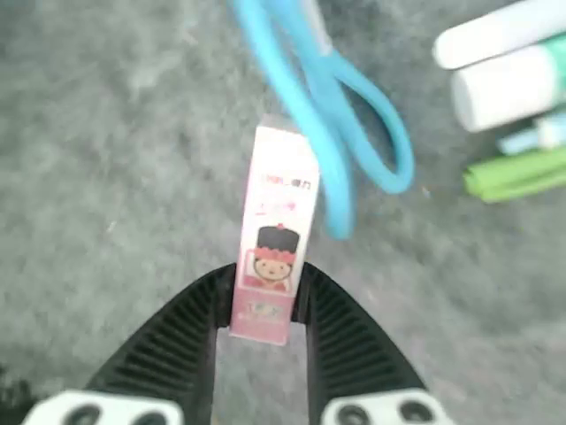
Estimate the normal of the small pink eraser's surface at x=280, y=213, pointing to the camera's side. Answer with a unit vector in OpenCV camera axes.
[-0.07, 0.42, -0.91]
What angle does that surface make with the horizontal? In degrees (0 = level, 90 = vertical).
3 deg.
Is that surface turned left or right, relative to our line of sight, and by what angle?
5 deg left.
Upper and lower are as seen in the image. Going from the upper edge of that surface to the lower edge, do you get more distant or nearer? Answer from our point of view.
More distant.
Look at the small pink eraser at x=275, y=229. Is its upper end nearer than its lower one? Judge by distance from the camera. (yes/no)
Yes.
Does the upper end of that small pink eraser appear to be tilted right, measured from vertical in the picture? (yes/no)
Yes.
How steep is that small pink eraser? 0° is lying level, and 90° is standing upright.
3 deg.
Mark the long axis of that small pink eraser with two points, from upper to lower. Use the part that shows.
x=293, y=120 and x=257, y=342
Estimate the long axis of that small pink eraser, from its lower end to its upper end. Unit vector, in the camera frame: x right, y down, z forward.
[0.15, -0.90, -0.41]
